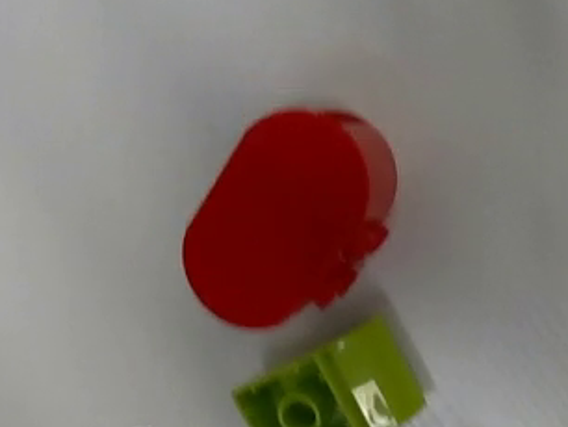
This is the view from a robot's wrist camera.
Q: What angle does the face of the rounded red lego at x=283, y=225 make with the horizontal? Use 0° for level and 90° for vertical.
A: 1 deg
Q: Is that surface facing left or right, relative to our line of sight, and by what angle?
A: 22 deg left
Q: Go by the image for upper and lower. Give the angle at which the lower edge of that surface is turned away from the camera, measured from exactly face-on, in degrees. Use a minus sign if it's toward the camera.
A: 7
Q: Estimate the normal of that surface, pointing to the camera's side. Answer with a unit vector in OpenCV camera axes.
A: x=-0.36, y=0.11, z=-0.93
